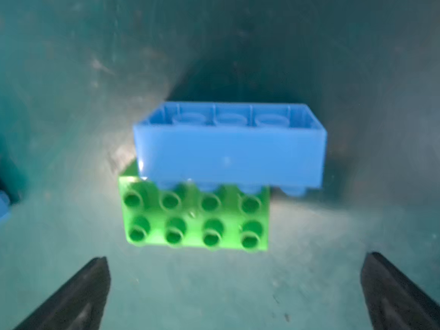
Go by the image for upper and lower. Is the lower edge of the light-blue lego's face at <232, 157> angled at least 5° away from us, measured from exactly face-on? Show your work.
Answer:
Normal (right, down, forward): (-0.11, 0.40, -0.91)
Result: Yes
